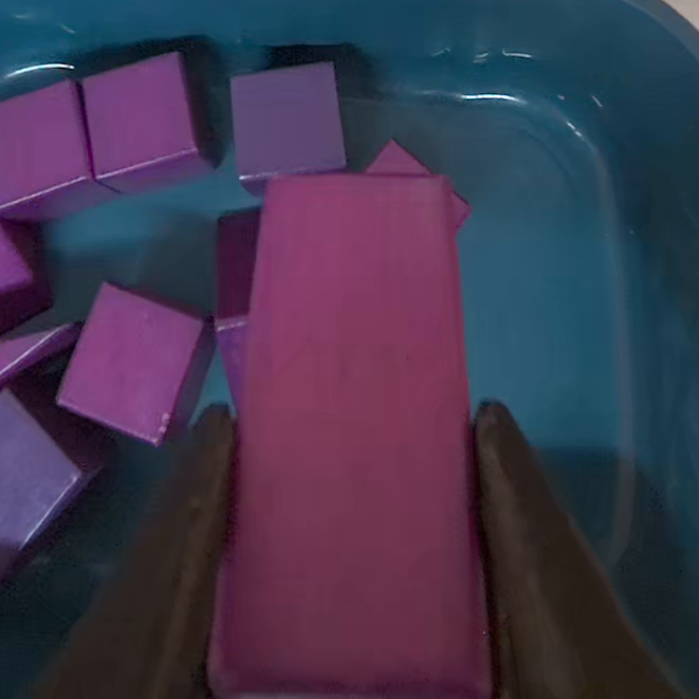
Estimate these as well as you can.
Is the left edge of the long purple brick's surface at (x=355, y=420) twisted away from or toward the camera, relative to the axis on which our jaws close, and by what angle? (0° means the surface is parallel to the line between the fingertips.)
away by 3°
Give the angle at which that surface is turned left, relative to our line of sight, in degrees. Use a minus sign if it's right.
2
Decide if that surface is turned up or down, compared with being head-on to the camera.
up
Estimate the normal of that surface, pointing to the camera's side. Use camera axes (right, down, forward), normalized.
x=-0.05, y=-0.38, z=-0.93
